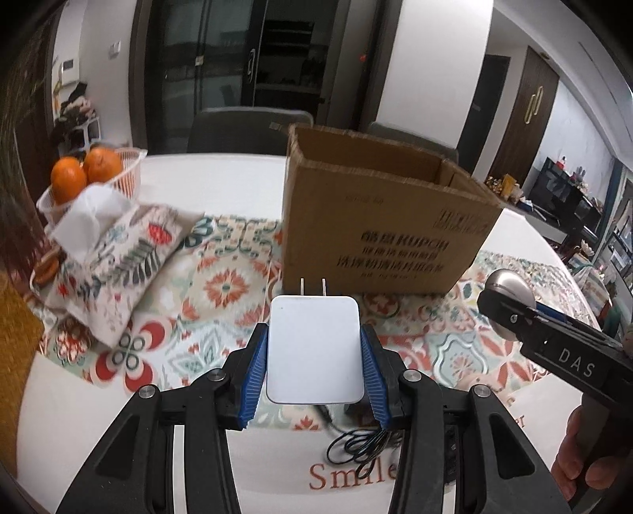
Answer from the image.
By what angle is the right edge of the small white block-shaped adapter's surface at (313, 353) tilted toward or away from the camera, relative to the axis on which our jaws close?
Away from the camera by 5 deg

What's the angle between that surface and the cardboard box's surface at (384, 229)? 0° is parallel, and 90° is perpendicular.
76 deg

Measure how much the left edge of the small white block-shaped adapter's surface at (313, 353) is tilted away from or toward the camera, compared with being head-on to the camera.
Toward the camera by 6 deg

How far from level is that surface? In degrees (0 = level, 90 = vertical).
16 deg

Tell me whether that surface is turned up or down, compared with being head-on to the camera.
Up

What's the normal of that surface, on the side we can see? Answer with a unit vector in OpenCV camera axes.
[0.11, -0.52, -0.85]

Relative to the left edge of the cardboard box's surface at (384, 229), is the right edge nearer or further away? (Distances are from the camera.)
Further away

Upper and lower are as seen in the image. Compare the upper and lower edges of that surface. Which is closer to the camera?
The upper edge

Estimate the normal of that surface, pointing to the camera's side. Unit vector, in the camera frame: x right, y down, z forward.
[0.09, 0.70, -0.71]

